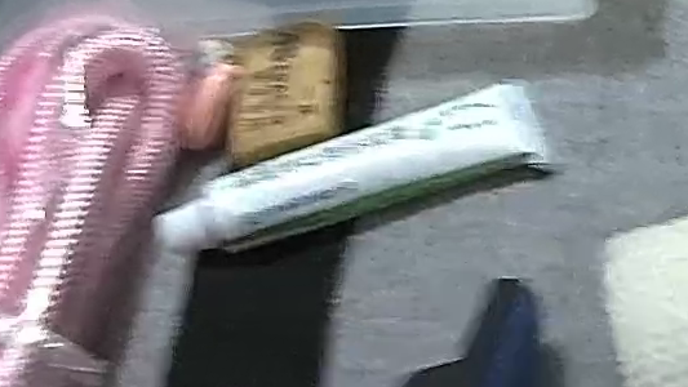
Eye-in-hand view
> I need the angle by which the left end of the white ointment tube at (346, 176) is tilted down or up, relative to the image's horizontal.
18° down
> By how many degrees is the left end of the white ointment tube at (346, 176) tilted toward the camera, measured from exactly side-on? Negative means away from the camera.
-7
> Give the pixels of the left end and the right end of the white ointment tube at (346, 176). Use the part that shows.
(157, 240) and (537, 114)
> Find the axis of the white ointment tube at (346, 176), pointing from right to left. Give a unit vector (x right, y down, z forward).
(-0.94, 0.31, 0.13)
